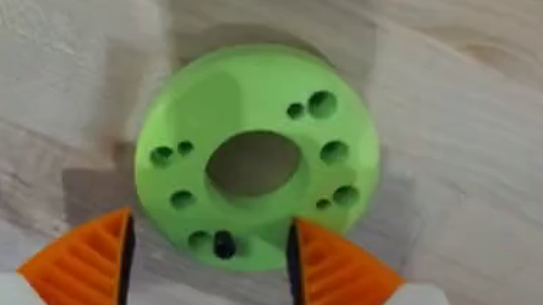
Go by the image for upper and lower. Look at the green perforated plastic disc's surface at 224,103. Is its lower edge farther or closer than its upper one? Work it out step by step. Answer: Normal (right, down, forward): (0.12, 0.41, -0.90)
Result: farther
